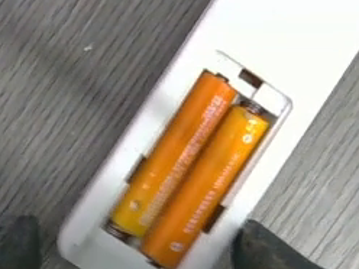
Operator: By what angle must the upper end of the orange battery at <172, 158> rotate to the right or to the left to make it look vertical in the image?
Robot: Turn it 34 deg left.
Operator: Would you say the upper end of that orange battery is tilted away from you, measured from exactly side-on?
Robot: Nope.
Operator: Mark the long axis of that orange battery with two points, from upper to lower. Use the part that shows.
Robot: <224, 79> and <119, 236>
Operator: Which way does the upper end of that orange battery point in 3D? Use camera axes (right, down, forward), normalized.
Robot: x=0.55, y=-0.83, z=-0.11
